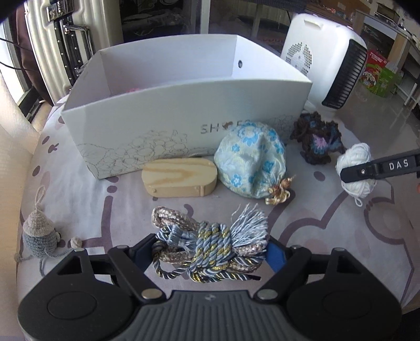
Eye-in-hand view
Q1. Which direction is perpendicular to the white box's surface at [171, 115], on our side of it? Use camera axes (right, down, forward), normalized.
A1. [0.29, 0.77, -0.57]

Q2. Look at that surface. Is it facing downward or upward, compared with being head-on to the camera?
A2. downward

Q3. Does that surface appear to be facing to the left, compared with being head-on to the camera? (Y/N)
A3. N

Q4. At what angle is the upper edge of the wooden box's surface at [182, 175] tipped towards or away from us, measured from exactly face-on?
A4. away from us by 36°

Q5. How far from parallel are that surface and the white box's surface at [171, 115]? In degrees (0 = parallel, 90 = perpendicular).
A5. 90°

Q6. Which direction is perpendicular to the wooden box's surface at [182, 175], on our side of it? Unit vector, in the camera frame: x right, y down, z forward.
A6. [0.05, -0.60, -0.80]

